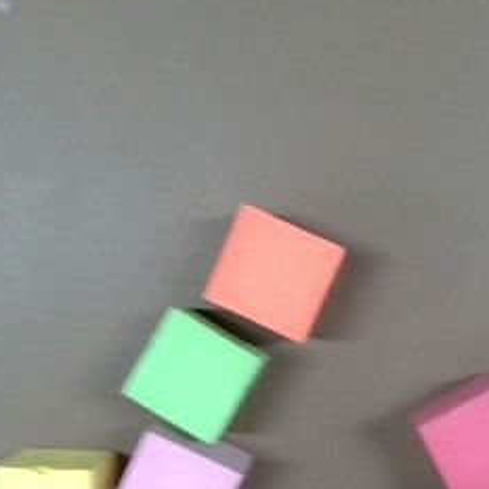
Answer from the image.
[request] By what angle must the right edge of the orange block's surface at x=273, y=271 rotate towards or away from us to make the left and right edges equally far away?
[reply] turn it 4 deg away from us
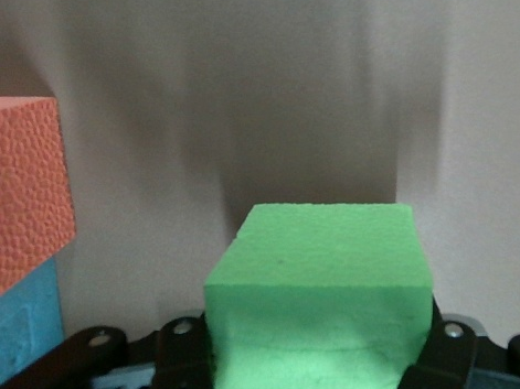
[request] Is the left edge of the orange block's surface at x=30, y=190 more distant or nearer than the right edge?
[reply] nearer
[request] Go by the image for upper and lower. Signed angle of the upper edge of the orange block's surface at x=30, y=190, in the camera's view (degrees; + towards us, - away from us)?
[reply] 4
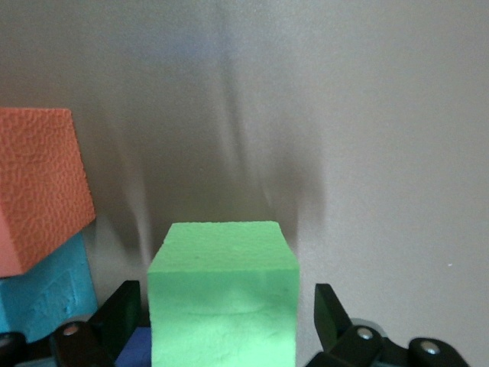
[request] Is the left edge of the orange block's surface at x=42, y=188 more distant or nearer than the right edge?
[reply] nearer
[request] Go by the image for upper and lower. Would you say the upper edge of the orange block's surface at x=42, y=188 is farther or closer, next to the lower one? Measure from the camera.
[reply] farther
